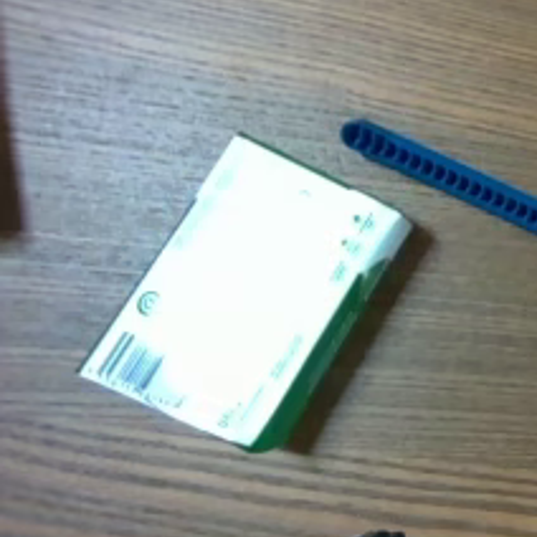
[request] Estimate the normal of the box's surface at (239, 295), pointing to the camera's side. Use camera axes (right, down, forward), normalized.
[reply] x=-0.32, y=-0.14, z=-0.94
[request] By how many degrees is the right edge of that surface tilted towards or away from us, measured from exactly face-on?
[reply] towards by 21 degrees
